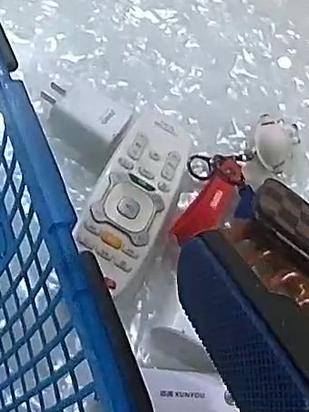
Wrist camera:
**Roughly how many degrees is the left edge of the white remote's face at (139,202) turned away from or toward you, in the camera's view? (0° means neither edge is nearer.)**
27 degrees toward.

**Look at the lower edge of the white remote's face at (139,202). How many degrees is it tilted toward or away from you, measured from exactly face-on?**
31 degrees toward.

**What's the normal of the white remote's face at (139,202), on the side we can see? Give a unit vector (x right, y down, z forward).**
x=0.42, y=-0.47, z=-0.78

